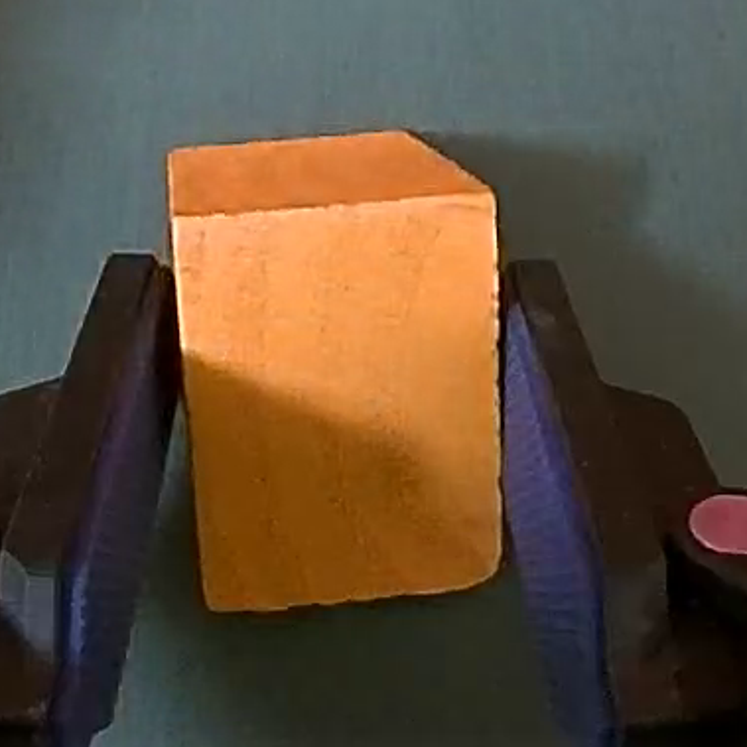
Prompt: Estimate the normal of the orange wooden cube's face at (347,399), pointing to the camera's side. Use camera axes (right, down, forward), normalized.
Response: [0.17, 0.35, -0.92]

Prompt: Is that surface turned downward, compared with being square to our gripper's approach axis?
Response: no

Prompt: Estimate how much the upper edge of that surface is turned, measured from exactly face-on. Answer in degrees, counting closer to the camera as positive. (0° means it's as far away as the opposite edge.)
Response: 22

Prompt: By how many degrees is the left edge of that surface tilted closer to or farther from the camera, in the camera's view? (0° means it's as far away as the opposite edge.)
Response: 9° closer

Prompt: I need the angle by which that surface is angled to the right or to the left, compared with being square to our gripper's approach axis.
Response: 8° right

